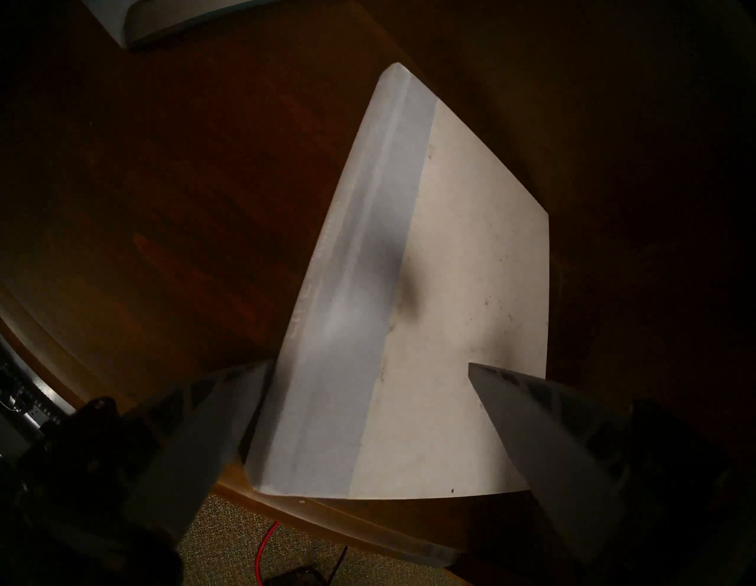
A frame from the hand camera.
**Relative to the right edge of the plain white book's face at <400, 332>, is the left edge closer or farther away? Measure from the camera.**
closer

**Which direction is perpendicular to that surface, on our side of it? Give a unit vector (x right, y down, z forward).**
x=0.55, y=-0.17, z=-0.82

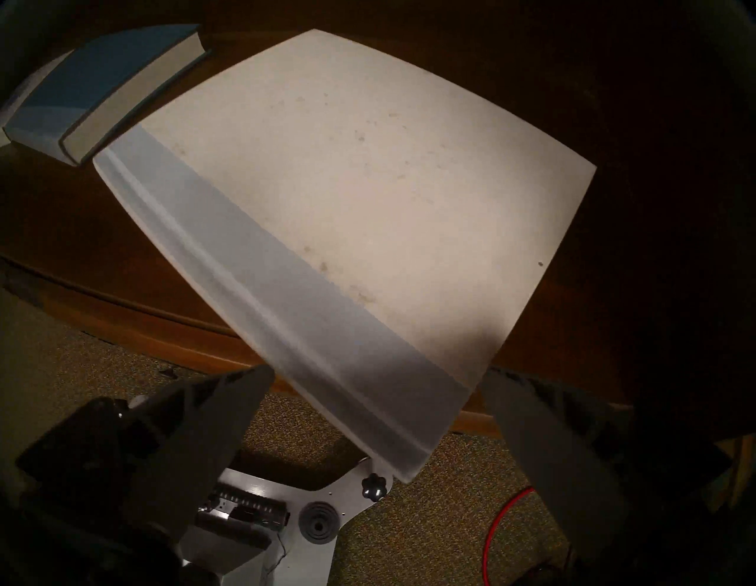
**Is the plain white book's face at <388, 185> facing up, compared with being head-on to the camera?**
yep

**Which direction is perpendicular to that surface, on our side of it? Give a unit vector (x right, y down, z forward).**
x=0.07, y=-0.39, z=-0.92

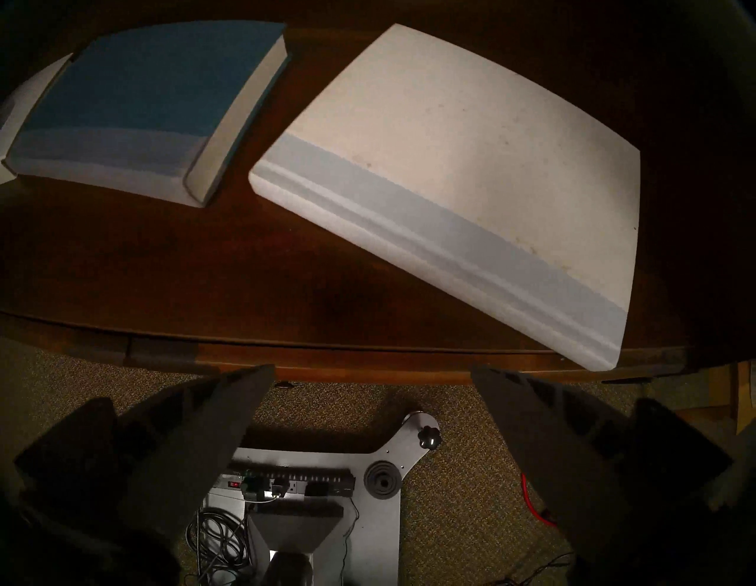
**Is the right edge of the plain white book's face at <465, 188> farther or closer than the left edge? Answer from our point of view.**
farther

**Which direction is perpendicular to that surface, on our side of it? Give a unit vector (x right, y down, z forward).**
x=0.09, y=-0.26, z=-0.96

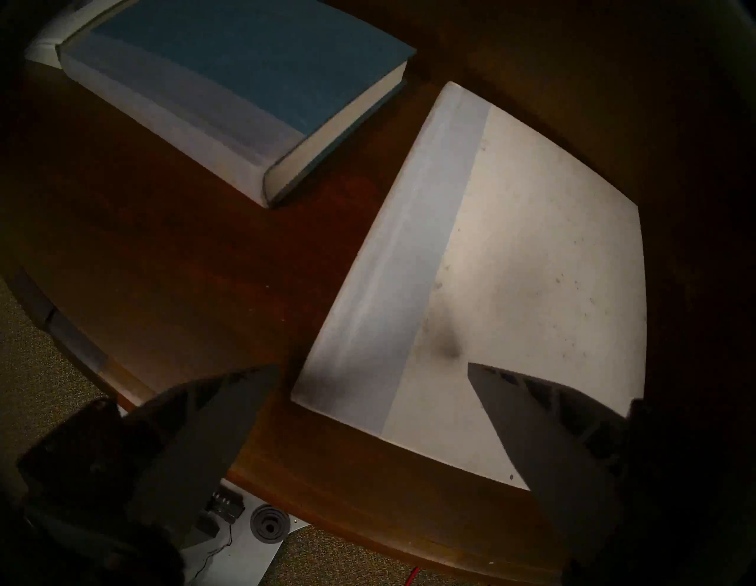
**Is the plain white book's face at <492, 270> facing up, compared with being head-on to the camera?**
yep

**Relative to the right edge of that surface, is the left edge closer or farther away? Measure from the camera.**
closer

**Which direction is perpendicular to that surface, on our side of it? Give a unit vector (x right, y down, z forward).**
x=0.22, y=-0.28, z=-0.93

